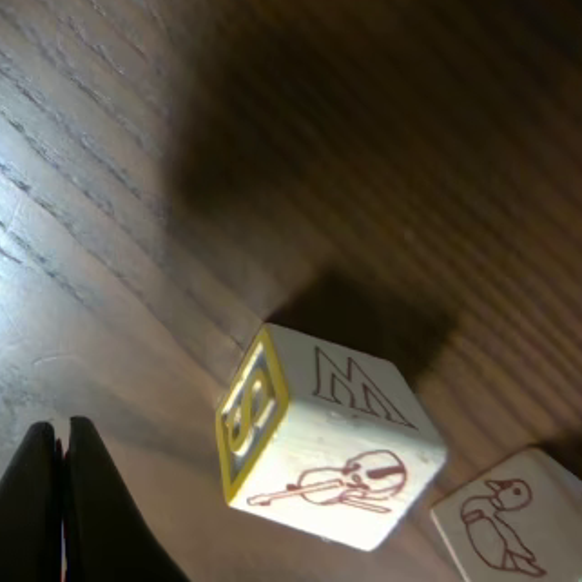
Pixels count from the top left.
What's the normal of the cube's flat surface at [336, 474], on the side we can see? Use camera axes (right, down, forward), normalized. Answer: (0.22, 0.44, -0.87)
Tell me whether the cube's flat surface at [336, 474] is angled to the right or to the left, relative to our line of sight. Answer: right
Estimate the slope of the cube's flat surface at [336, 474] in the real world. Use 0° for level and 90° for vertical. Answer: 2°
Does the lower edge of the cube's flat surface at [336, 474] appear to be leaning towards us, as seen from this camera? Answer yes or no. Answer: no
